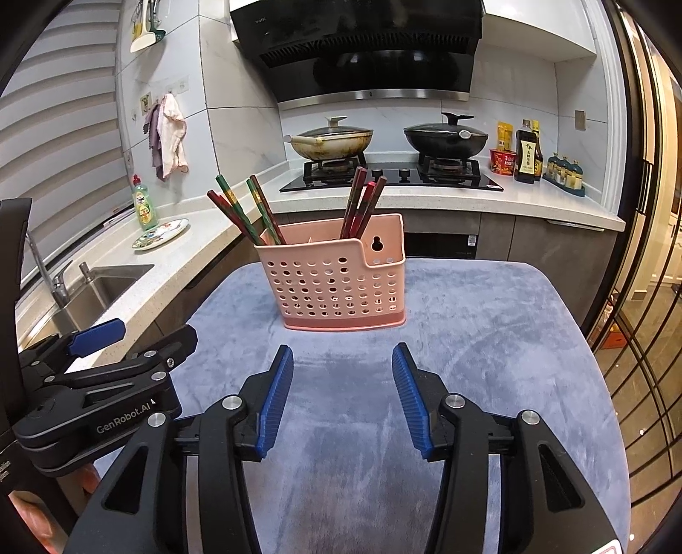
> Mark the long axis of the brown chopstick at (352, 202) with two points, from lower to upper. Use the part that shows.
(343, 239) and (361, 166)
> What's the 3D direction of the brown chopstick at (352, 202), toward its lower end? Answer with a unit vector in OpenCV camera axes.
[-0.19, 0.73, 0.66]
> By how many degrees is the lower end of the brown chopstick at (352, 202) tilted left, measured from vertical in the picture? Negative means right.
14
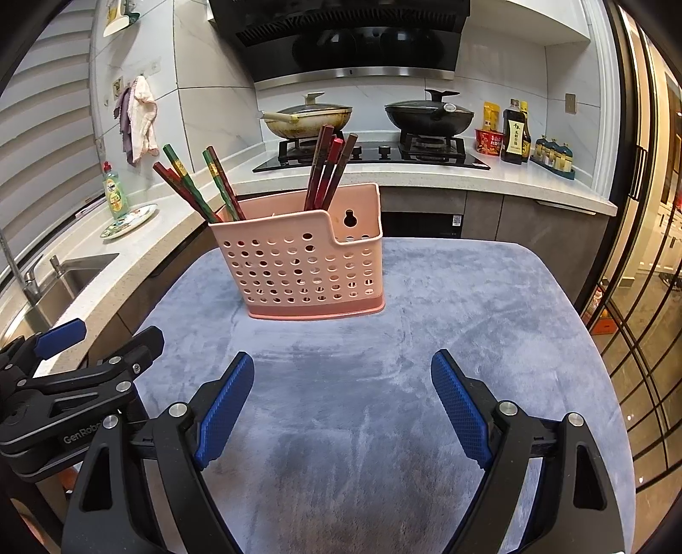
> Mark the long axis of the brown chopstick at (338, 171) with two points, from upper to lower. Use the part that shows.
(354, 133) and (323, 209)
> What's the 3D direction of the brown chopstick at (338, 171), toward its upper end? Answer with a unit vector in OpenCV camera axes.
[0.34, -0.64, -0.69]
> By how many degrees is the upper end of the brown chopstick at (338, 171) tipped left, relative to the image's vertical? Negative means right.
-22
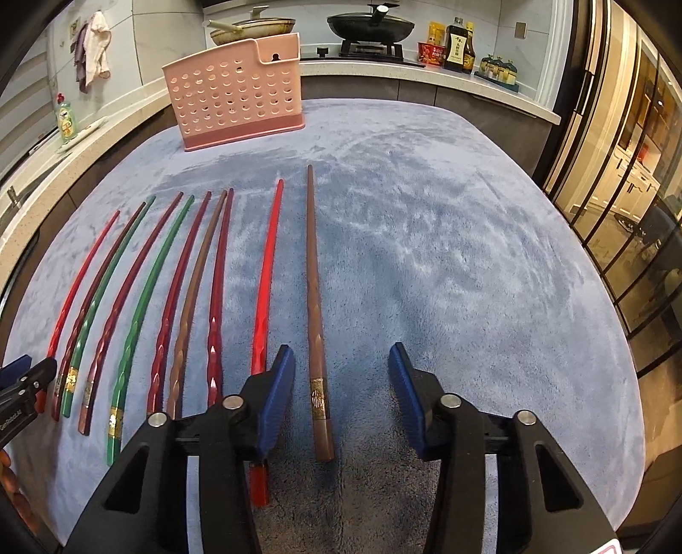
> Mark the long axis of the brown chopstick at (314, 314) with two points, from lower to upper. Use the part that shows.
(324, 461) and (310, 165)
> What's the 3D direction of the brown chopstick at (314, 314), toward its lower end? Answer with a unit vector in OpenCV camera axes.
[0.10, 0.78, -0.62]
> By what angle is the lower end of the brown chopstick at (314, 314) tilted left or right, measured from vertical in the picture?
3 degrees right.
